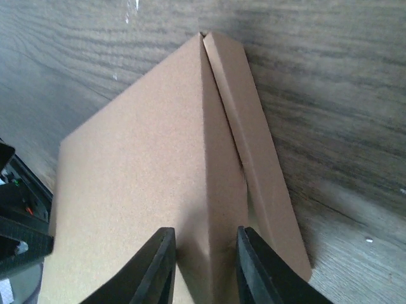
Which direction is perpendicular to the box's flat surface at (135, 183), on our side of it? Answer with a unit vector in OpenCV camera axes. [-0.70, -0.21, -0.68]
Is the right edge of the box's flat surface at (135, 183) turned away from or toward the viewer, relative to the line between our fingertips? Toward
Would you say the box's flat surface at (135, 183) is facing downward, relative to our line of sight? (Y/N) N
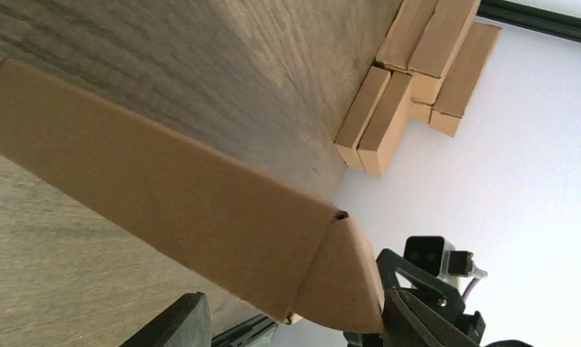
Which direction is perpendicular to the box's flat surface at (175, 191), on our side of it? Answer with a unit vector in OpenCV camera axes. [-0.25, -0.23, -0.94]
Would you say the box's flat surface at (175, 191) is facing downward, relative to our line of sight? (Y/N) N
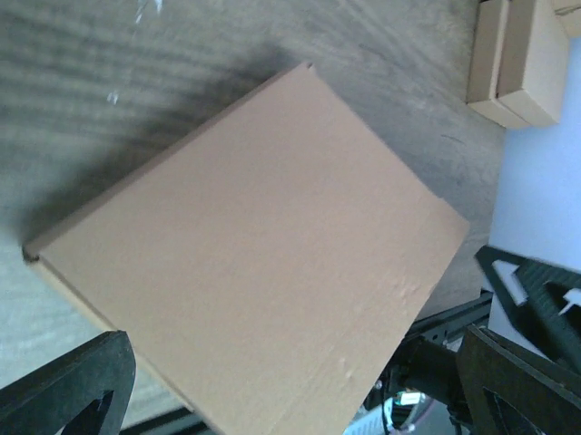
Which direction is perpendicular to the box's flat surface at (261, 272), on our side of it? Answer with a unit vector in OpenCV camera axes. [0.32, -0.31, -0.89]
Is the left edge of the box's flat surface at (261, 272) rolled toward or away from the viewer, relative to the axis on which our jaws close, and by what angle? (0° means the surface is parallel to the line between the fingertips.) 20° toward
